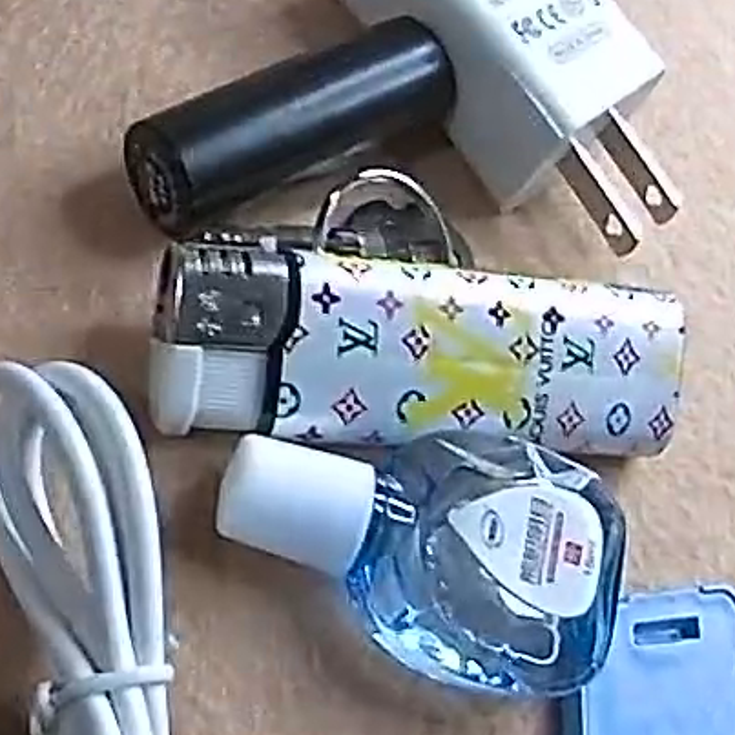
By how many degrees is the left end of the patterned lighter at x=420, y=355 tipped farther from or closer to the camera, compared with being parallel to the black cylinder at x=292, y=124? Farther by 8 deg
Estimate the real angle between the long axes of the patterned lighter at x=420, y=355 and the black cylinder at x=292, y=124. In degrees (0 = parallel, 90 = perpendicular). 29 deg
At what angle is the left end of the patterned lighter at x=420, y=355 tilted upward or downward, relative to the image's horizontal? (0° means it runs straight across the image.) Up by 6 deg
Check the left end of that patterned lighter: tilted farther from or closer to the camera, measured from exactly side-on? Closer
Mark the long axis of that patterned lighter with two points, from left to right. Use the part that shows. x=152, y=330 and x=682, y=384
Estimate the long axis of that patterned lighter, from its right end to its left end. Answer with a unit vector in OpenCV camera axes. [-0.91, -0.08, -0.40]
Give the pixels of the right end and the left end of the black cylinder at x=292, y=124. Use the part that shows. x=447, y=57 and x=135, y=192
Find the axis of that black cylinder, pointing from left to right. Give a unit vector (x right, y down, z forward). [0.76, -0.39, 0.52]
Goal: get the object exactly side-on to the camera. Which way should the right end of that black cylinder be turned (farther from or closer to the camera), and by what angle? Turn it closer to the camera by 34 deg
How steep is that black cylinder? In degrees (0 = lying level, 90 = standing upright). 0 deg
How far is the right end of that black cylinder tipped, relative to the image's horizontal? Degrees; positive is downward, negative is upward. -23
